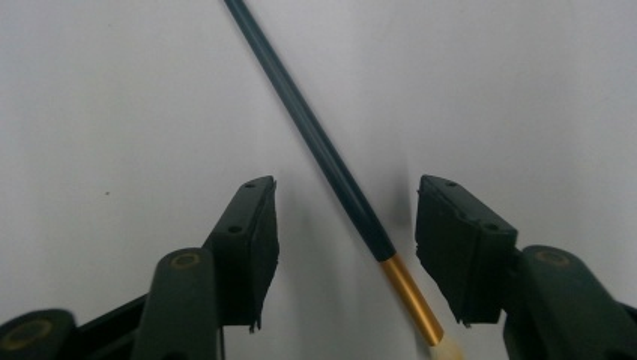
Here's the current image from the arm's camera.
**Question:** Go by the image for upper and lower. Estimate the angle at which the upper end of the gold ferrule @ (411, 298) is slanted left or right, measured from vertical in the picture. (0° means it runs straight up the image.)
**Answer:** 32° left

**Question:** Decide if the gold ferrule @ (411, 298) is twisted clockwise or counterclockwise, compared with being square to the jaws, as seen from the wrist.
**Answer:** Counterclockwise

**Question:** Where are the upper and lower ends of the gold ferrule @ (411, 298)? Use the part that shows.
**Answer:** (387, 258) and (439, 342)

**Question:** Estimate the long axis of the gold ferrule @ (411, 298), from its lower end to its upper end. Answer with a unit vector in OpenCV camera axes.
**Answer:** x=-0.53, y=-0.85, z=-0.03

